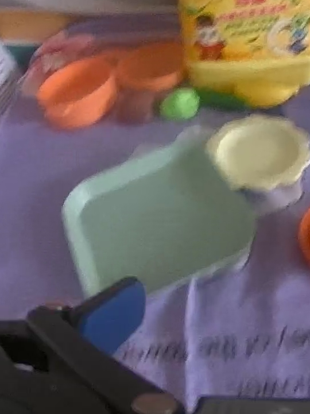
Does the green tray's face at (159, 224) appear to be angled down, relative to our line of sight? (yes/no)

No.

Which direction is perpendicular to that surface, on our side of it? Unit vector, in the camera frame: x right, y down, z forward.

(-0.26, -0.63, -0.73)

